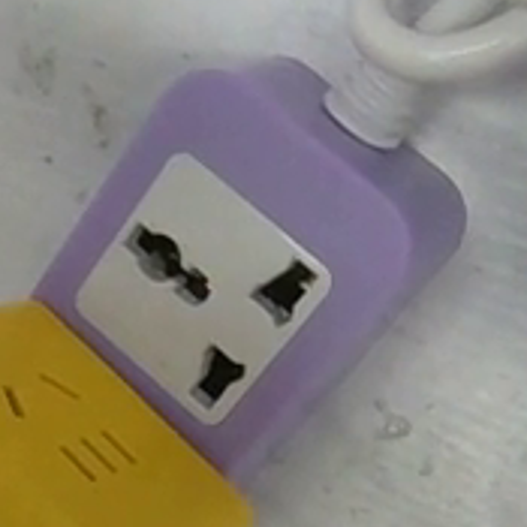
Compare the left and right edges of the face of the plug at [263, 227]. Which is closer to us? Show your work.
Normal (right, down, forward): (-0.34, 0.14, -0.93)
Result: The right edge
